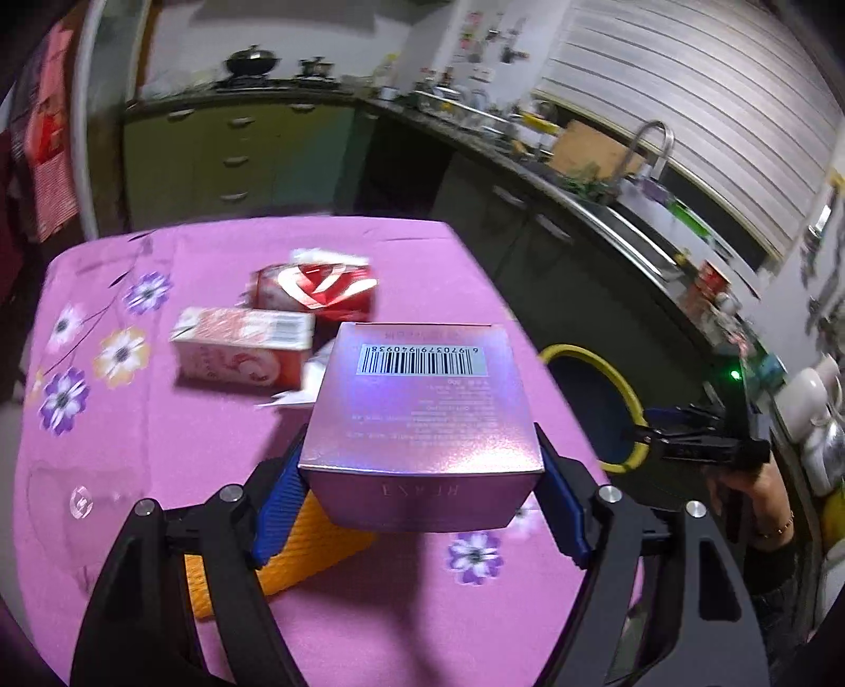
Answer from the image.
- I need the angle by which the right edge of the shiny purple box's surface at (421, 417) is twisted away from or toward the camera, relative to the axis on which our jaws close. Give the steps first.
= Normal (right, down, forward): [0.01, -0.72, -0.69]
Line between the fingertips: [1.00, 0.01, 0.02]
Result: toward by 1 degree
